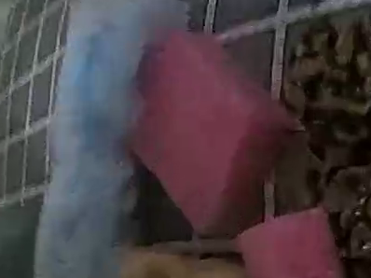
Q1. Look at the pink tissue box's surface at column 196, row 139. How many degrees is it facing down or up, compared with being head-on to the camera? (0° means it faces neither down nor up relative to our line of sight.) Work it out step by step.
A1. Normal (right, down, forward): x=-0.77, y=-0.04, z=-0.64
Result: 3 degrees up

